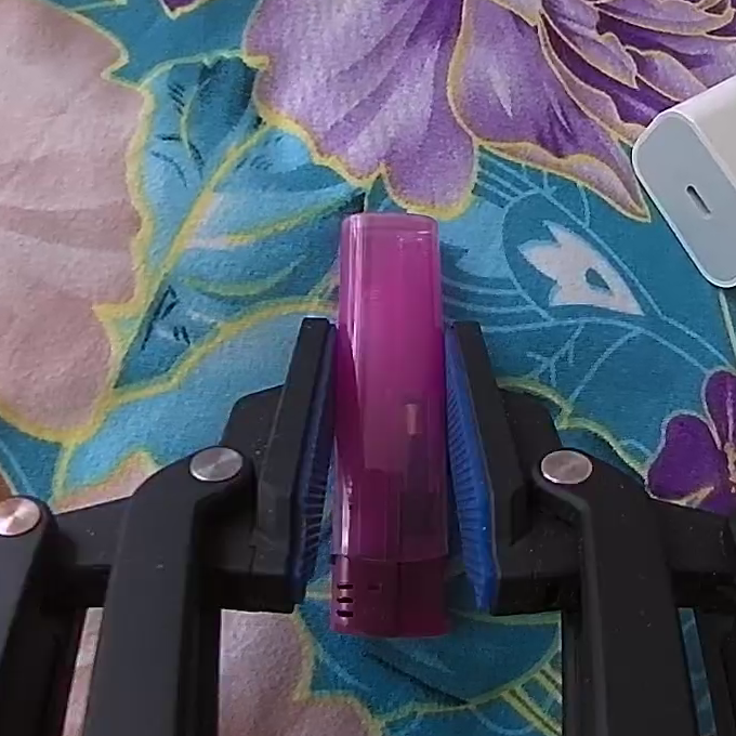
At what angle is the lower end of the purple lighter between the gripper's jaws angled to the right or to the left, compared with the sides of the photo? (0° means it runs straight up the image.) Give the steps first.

Ends: lower (384, 636); upper (396, 213)
Result: Left by 2°.

